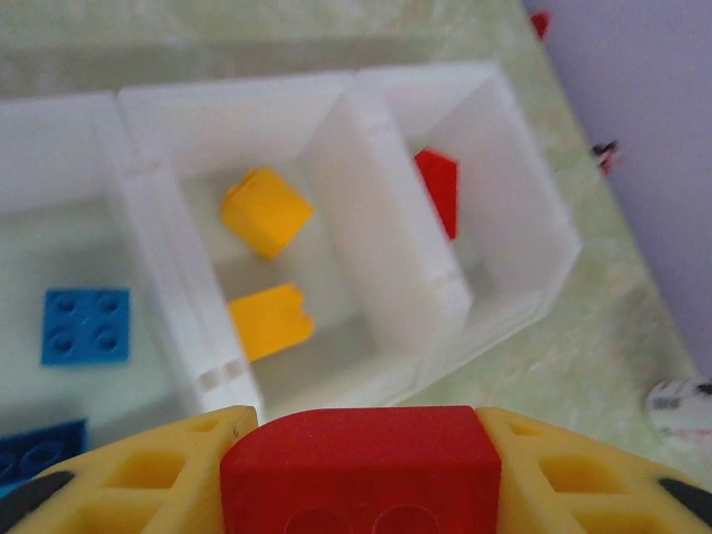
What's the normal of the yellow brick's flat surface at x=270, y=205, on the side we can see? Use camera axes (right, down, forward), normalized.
x=0.44, y=-0.24, z=-0.87
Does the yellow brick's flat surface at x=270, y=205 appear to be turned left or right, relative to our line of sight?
Right.
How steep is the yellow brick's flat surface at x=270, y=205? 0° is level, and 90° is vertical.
2°.
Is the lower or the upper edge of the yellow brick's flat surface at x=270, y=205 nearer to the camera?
Lower.
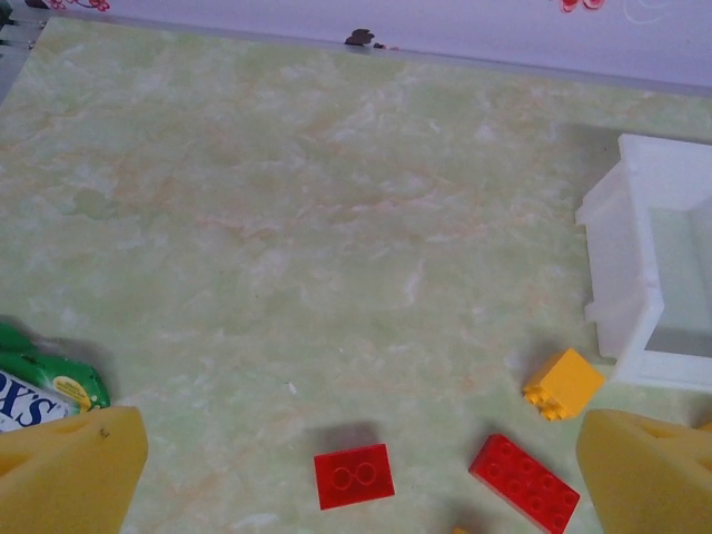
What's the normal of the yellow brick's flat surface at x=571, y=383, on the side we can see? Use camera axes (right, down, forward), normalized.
x=0.04, y=-0.39, z=-0.92
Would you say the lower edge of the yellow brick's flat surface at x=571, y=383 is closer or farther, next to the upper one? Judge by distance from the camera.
Closer.
